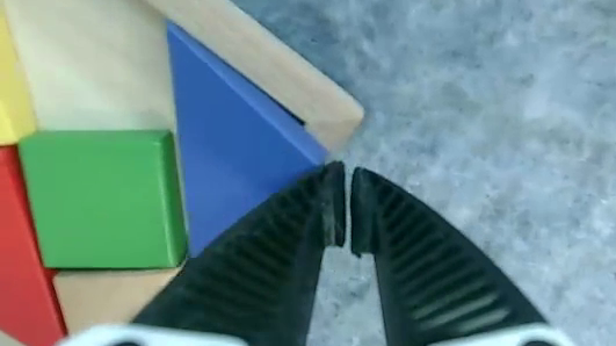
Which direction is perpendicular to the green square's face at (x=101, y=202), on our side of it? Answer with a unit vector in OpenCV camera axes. x=-0.15, y=0.40, z=-0.90
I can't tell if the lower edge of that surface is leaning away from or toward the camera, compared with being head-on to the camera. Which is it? Away from the camera.
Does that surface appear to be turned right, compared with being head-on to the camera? No.
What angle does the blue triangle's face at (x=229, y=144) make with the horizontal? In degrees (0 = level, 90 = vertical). 5 degrees.
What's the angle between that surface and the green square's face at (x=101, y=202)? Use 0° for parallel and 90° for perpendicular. 5 degrees.
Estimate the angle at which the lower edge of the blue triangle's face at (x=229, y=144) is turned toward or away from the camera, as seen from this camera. 23 degrees away from the camera.
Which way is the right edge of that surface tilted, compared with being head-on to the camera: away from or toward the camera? Toward the camera.
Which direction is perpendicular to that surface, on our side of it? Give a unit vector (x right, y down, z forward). x=-0.23, y=0.41, z=-0.88
